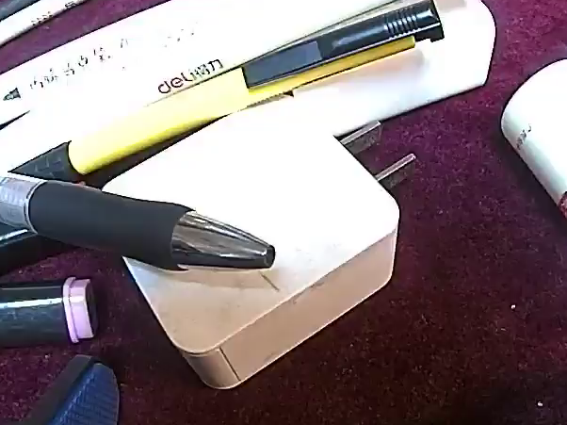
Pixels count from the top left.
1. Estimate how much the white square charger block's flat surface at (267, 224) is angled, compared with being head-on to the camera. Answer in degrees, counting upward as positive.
31
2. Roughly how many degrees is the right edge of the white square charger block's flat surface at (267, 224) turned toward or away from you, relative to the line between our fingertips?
Away by 1°
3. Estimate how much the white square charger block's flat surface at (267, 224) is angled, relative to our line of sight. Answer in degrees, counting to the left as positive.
8
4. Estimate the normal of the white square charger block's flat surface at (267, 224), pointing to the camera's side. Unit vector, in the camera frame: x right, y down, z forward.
x=-0.09, y=-0.53, z=-0.84
